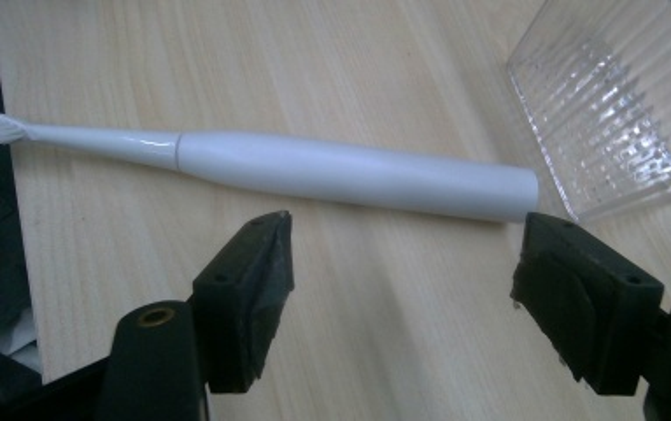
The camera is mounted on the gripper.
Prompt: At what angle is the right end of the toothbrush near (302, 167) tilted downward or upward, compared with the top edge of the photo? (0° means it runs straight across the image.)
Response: Down by 8°.

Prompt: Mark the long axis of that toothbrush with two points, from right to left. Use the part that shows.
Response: (537, 200) and (0, 127)

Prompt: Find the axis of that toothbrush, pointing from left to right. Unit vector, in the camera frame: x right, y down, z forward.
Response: (0.99, 0.12, 0.02)

